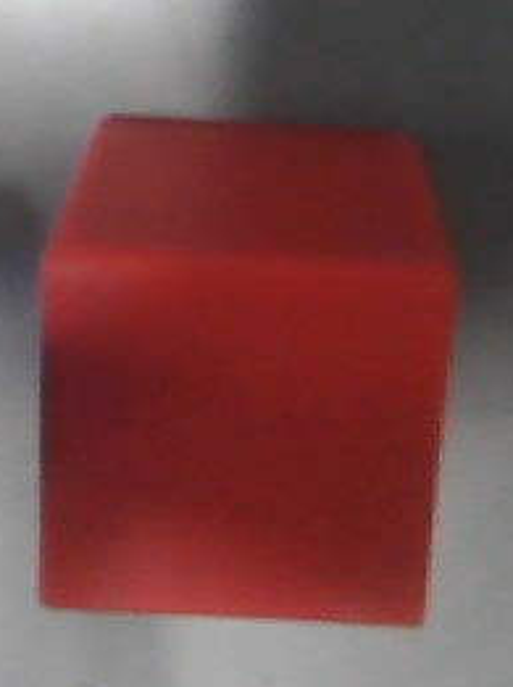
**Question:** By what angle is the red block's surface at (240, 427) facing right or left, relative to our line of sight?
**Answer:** Left by 6°

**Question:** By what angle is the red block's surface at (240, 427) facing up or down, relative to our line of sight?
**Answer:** Down by 30°

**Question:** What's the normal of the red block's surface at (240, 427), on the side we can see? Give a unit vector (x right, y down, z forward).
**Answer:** (-0.08, 0.45, -0.89)

